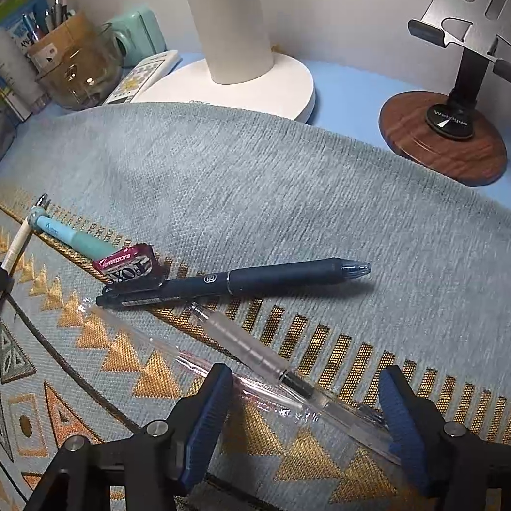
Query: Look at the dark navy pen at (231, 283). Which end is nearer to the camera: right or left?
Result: The right end.
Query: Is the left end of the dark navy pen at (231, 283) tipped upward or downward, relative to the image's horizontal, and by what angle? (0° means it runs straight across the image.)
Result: Downward by 7 deg.
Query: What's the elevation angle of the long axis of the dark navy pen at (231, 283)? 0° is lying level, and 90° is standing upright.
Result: 4 deg.
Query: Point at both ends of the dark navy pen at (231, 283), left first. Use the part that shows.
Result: (96, 302) and (369, 266)
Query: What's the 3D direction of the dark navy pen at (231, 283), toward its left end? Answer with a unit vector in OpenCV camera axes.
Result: [-0.95, 0.13, 0.27]
